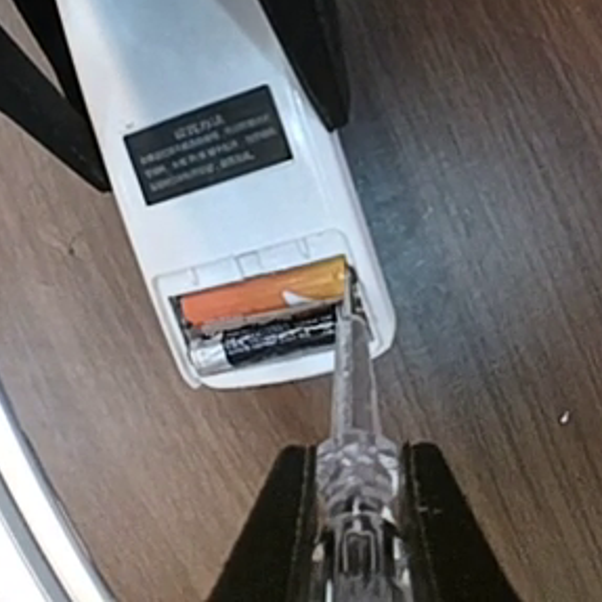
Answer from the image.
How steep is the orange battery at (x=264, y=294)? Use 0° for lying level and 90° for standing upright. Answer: 17°
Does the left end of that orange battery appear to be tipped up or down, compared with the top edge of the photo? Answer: down
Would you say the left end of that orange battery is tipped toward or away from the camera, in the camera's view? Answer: away
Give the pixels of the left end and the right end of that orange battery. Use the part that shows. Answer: (x=180, y=312) and (x=348, y=275)
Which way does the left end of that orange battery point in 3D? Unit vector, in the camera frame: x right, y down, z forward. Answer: [-0.93, 0.22, 0.29]
